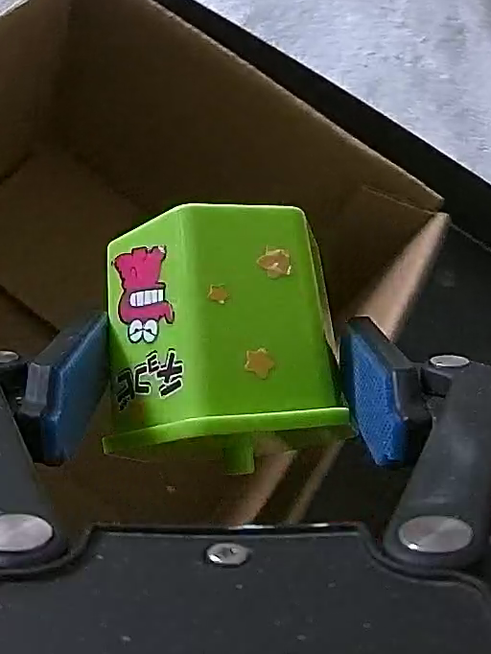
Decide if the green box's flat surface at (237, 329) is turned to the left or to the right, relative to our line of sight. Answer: To the right
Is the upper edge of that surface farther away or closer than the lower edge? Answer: Farther away
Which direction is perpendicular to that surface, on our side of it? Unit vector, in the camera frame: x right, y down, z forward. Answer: (0.27, -0.30, -0.92)
